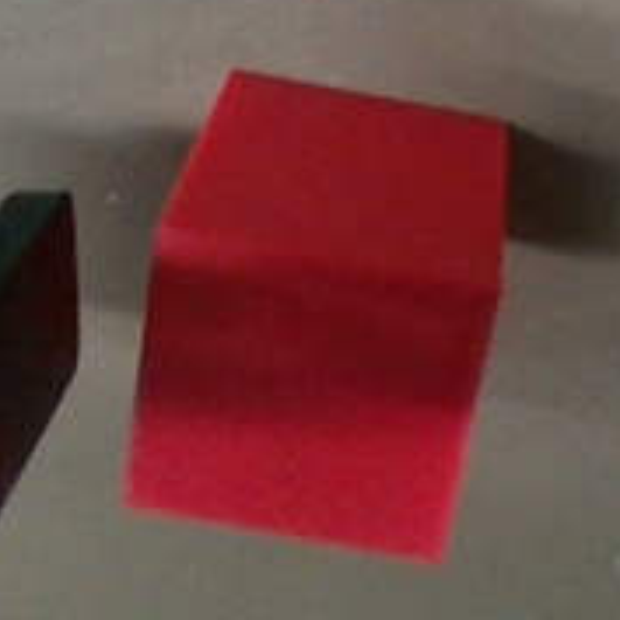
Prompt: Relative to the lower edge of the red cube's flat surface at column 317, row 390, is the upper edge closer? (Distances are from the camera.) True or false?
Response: true

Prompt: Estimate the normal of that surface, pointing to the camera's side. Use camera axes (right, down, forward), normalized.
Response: x=-0.13, y=0.53, z=-0.84

